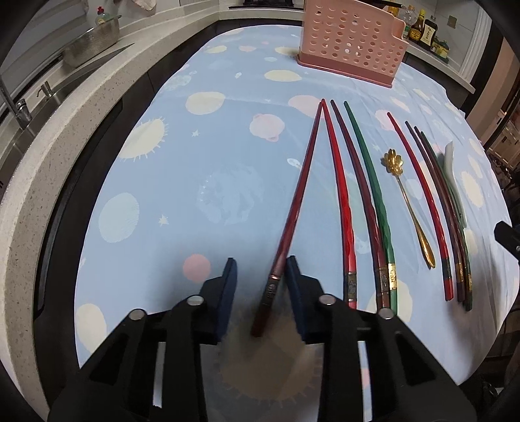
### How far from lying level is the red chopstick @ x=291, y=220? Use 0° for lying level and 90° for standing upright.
1°

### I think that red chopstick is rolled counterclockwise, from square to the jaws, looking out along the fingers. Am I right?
No

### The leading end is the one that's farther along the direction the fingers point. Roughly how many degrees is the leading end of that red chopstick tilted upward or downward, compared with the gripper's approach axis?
48° upward

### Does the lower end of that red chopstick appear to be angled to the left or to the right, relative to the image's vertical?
To the left

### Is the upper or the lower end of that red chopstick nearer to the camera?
The lower end

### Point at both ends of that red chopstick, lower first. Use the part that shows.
x=254, y=336 and x=321, y=101

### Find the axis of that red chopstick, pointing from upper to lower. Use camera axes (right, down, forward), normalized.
[-0.31, 0.85, -0.42]

